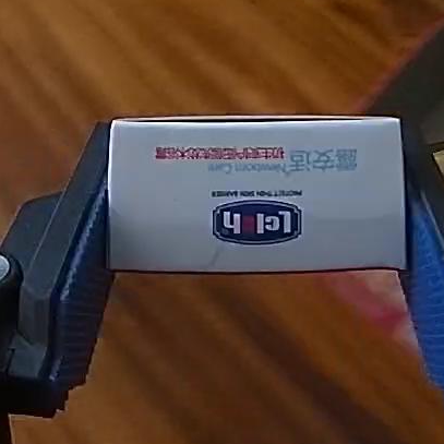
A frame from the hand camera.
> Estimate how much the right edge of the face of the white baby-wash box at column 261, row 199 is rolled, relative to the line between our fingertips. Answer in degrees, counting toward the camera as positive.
1
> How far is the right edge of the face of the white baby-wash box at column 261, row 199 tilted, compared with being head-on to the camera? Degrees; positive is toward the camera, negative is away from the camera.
0
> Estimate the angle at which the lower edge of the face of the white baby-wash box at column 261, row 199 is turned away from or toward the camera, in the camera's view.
15 deg toward
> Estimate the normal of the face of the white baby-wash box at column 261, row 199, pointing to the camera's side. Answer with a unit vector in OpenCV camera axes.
[-0.05, -0.22, -0.97]
